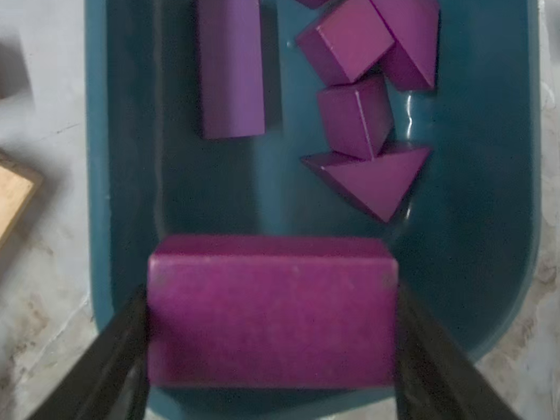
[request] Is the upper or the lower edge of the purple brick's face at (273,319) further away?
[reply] The lower edge
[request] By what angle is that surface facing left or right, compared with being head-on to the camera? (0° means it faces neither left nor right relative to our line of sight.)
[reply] Right by 1°
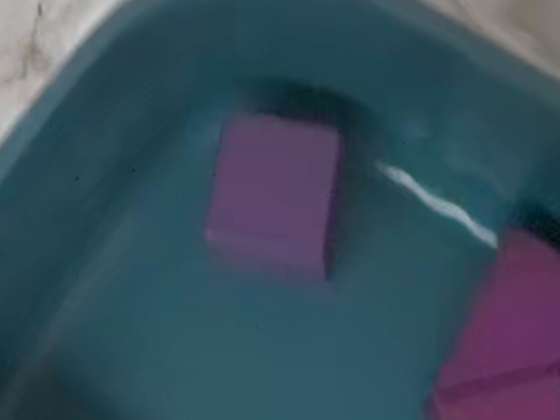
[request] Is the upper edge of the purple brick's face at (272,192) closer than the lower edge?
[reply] No
